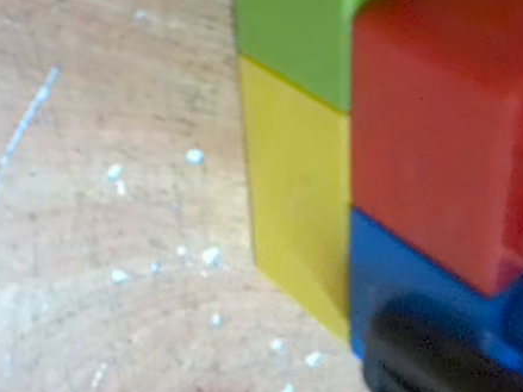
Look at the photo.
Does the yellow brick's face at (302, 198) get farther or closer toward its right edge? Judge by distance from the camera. closer
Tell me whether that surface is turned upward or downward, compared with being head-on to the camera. downward
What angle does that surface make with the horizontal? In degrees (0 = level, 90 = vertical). 85°
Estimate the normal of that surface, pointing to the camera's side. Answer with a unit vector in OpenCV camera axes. (-0.64, 0.57, -0.51)
